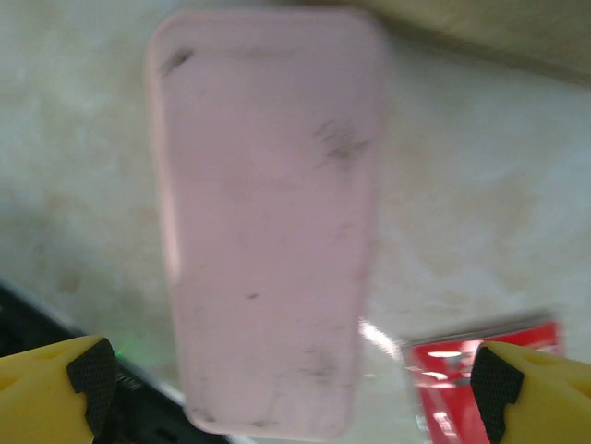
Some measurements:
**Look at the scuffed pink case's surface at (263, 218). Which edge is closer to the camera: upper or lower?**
The upper edge.

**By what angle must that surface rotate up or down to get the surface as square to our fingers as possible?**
Turn it 6° down.

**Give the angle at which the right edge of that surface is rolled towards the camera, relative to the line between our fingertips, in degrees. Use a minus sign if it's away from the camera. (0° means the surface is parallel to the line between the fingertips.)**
4

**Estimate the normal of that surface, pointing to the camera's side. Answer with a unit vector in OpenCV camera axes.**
(-0.07, 0.34, -0.94)

